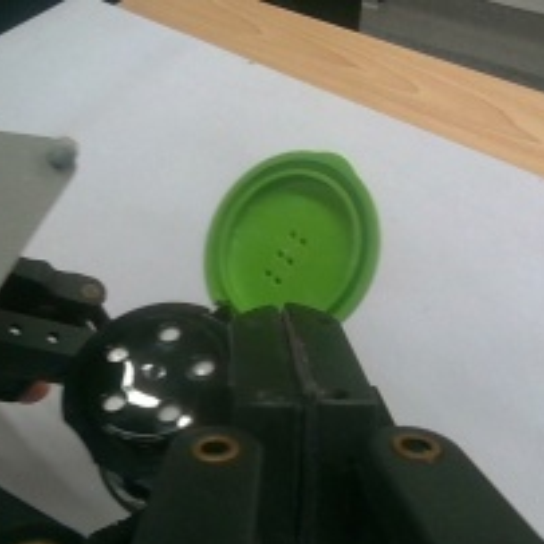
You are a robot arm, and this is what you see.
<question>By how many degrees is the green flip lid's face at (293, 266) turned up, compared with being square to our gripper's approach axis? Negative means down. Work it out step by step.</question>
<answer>Normal (right, down, forward): x=-0.42, y=0.05, z=-0.91
Fingers: x=-0.08, y=-0.23, z=0.97
Result: 9</answer>
